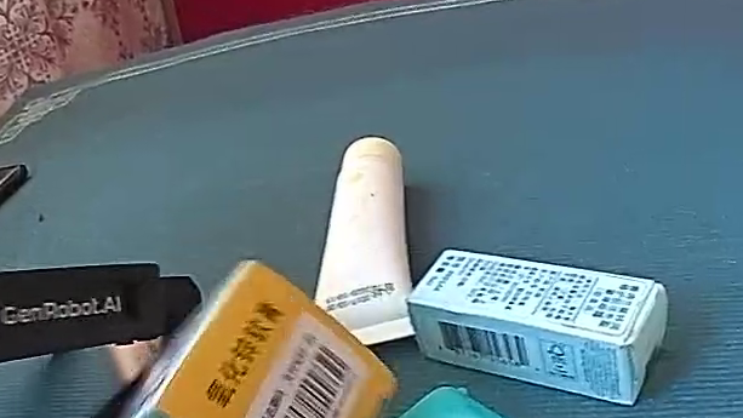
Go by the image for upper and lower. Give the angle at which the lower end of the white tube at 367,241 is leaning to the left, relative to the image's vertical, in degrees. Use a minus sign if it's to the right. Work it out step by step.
Ends: lower 364,345; upper 372,137
Result: 2
